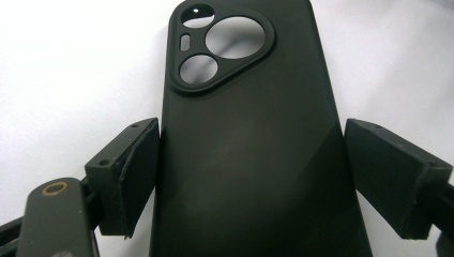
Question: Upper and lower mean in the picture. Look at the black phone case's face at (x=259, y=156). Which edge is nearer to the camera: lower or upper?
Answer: the lower edge

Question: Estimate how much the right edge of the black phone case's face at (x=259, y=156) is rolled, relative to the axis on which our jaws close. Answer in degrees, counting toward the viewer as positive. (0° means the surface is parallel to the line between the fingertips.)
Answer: 4

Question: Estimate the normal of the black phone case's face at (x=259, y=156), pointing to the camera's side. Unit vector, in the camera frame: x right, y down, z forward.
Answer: [-0.06, -0.35, -0.93]

